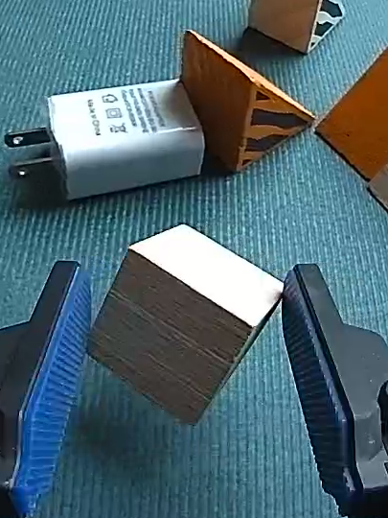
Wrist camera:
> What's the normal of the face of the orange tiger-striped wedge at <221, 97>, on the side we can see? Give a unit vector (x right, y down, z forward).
x=-0.73, y=0.53, z=-0.43
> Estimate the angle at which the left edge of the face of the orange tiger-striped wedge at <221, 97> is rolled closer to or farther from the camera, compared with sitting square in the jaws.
Farther from the camera by 48 degrees
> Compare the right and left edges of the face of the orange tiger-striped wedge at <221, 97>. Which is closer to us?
The right edge
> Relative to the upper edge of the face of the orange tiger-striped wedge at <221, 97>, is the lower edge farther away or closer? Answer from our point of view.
Farther away
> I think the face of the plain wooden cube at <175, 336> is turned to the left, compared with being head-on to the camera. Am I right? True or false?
True
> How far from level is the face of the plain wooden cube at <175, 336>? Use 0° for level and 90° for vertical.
61 degrees
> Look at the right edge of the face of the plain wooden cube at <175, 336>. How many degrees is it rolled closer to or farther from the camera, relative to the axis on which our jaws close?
Closer to the camera by 27 degrees
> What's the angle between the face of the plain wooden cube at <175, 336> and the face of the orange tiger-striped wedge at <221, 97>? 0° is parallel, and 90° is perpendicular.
32 degrees
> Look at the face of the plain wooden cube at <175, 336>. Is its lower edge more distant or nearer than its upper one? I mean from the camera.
More distant
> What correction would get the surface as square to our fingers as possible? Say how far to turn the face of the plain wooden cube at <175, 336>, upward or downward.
Turn it downward by 6 degrees
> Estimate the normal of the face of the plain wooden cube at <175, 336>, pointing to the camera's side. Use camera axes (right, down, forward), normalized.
x=-0.43, y=0.34, z=-0.84
